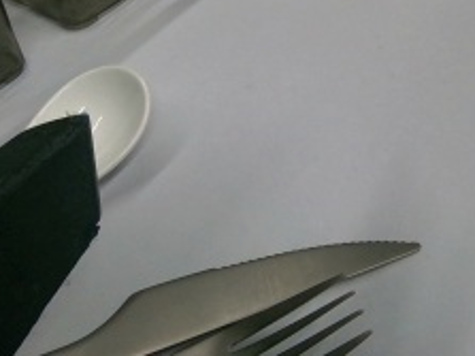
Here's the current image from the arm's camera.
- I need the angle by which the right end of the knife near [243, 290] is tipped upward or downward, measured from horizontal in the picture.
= 17 degrees upward
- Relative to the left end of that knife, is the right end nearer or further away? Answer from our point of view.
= further away
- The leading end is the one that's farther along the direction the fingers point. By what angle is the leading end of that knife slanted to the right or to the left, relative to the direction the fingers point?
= 71 degrees to the right
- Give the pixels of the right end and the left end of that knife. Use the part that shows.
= [415, 237] and [47, 349]
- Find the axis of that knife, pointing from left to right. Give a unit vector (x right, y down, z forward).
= x=0.96, y=-0.22, z=0.17
